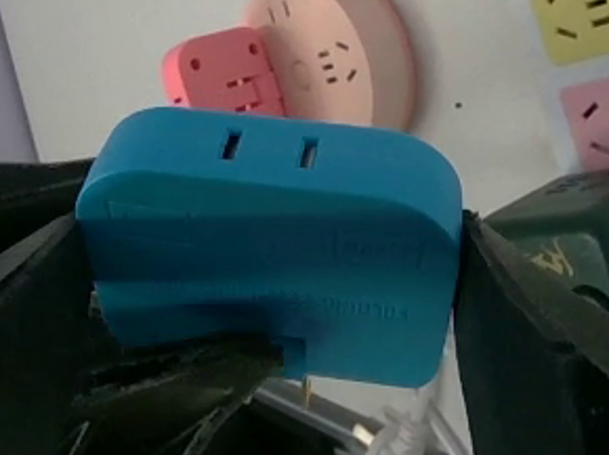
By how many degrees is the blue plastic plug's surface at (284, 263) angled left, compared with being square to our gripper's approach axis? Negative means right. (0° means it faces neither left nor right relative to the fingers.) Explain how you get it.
Normal (right, down, forward): x=-0.14, y=0.69, z=-0.71
Fingers: x=0.01, y=-0.84, z=0.55
Result: 8
